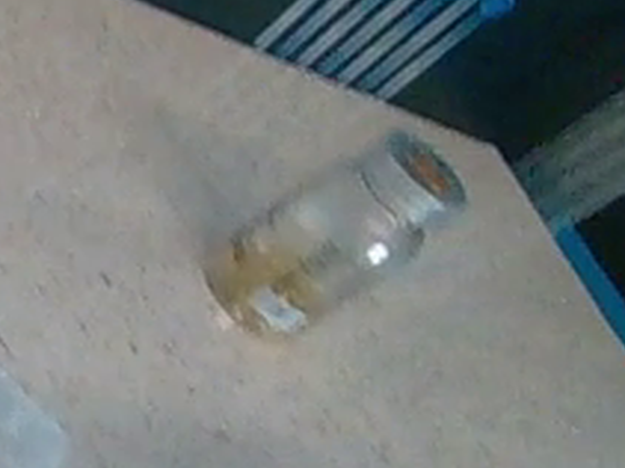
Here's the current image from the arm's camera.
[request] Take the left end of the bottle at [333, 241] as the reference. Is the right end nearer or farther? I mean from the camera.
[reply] Nearer
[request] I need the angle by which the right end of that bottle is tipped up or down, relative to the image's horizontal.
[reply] Up by 35°
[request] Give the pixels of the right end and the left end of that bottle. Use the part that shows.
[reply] [445, 163] and [228, 314]
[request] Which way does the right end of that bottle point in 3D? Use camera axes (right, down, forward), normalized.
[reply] [0.74, -0.59, -0.33]
